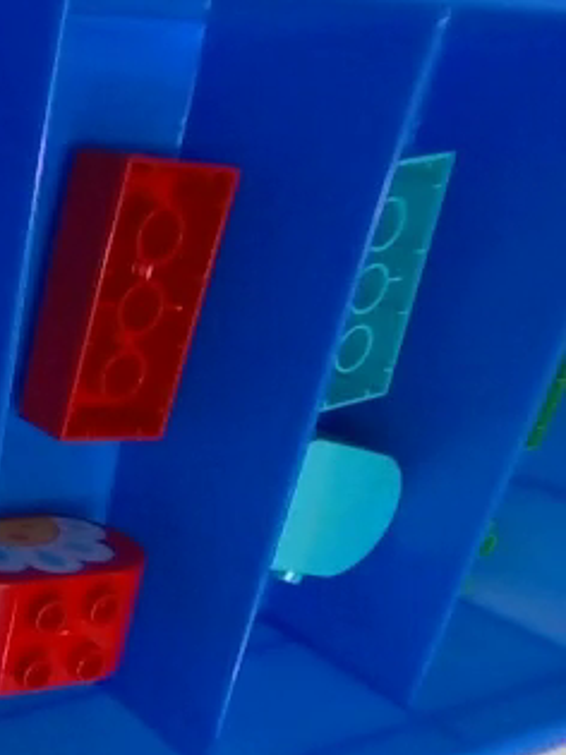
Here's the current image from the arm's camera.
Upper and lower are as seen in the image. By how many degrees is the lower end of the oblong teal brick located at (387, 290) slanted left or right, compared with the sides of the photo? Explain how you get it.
Ends: lower (352, 415); upper (427, 153)
Result: Left by 16 degrees.
